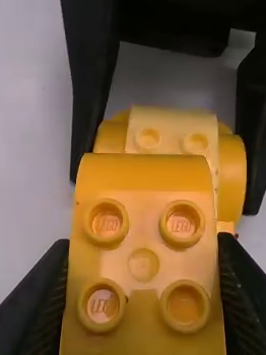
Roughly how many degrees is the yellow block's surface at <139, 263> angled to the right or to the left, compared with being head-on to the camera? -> 0 degrees
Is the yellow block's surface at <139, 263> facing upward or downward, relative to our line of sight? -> Up
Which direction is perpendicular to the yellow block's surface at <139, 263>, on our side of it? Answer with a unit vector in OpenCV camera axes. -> [-0.01, -0.36, -0.93]
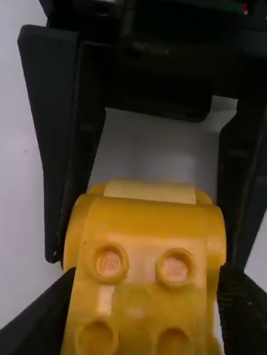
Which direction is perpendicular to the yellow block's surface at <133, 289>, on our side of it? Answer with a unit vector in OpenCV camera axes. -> [0.01, -0.40, -0.92]
